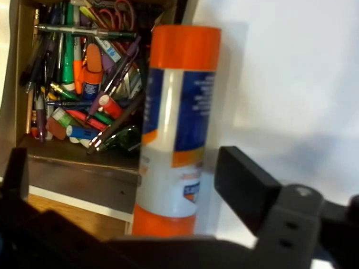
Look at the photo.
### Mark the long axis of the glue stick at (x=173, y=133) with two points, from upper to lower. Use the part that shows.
(x=184, y=24) and (x=162, y=241)

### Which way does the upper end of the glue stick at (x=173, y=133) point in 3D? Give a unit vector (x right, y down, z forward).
[0.10, -0.97, -0.24]

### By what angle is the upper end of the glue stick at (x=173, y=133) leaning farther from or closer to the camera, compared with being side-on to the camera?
15 degrees closer

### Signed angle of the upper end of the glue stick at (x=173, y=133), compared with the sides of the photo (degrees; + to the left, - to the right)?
-6

